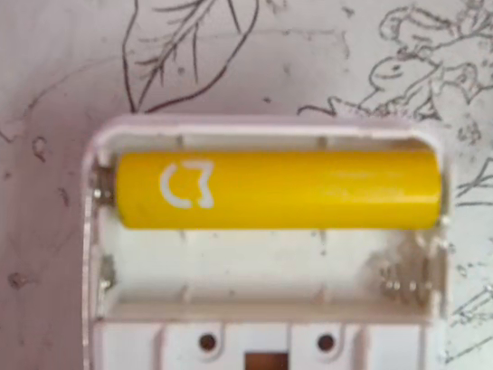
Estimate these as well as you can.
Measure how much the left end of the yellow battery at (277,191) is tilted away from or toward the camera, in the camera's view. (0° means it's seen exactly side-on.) 3 deg toward
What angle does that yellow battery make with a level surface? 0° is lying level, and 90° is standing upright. 2 deg
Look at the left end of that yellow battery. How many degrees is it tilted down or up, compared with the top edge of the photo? 1 deg down
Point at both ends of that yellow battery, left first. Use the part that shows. (114,193) and (442,188)
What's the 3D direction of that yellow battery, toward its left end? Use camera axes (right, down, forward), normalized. (-1.00, 0.02, 0.00)
